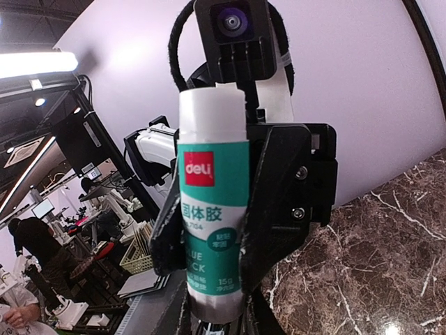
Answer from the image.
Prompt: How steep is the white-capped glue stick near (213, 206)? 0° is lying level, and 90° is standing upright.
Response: 57°

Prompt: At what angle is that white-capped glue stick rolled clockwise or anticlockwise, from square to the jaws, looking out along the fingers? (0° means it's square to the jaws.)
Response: 0°

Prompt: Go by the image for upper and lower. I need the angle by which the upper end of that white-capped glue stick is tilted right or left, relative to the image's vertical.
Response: 0°

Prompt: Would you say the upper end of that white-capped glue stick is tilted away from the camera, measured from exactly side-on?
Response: no

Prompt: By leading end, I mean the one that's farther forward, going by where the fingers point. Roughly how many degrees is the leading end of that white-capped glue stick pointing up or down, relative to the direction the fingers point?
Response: 70° up

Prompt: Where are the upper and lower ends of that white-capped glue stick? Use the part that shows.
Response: (213, 87) and (214, 324)

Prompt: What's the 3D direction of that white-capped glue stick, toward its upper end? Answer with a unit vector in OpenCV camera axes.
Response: [0.00, -1.00, -0.09]

